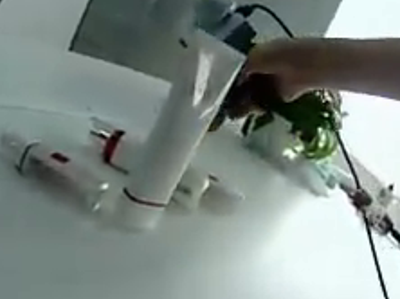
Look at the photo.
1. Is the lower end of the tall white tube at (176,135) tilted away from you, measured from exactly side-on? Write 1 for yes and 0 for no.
1
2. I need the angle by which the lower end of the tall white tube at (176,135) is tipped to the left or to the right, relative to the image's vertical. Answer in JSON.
{"direction": "left", "degrees": 25}
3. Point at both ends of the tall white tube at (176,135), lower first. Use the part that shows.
(130,230) and (220,40)
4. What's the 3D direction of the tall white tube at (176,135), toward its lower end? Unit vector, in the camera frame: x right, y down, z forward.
[-0.45, 0.87, 0.21]
